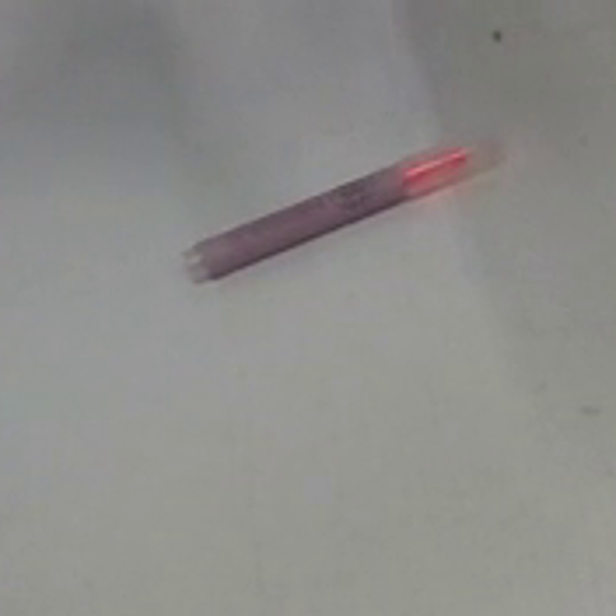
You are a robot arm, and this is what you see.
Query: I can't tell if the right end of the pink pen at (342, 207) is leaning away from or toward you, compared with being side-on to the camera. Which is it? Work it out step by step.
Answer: Ends: right (497, 147); left (187, 268)
Axis, left to right (right, down, forward): [0.90, -0.38, 0.20]
Result: away
